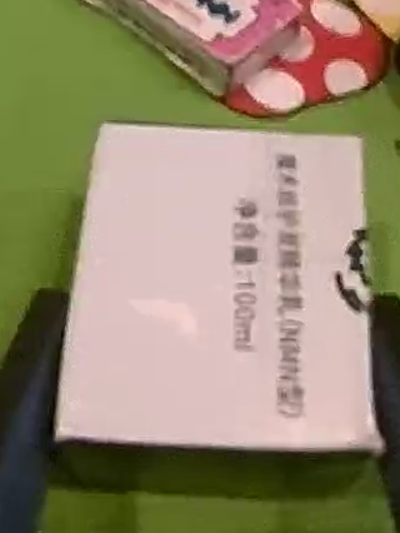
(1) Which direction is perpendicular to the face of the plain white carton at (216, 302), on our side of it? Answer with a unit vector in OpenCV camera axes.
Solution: (0.04, -0.46, -0.89)
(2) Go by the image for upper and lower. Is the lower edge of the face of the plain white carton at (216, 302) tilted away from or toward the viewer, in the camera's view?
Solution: Toward.
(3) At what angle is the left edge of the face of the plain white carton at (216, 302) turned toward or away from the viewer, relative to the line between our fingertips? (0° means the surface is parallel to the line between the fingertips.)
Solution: 2° toward.
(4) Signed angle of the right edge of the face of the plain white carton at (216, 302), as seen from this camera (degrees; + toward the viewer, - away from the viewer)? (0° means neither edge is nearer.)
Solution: -3
